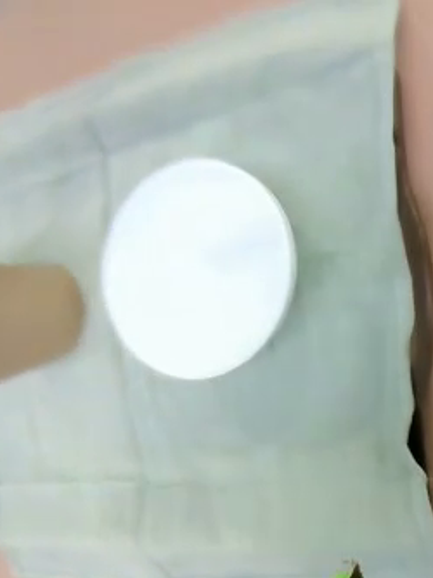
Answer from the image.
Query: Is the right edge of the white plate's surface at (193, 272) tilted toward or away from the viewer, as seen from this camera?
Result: Toward.
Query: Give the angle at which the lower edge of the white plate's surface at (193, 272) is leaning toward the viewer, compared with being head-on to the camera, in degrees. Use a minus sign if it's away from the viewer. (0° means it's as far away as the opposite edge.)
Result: -1
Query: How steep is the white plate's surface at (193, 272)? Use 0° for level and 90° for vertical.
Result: 0°.
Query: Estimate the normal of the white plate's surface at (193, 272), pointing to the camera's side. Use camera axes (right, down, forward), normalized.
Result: (-0.49, 0.05, -0.87)
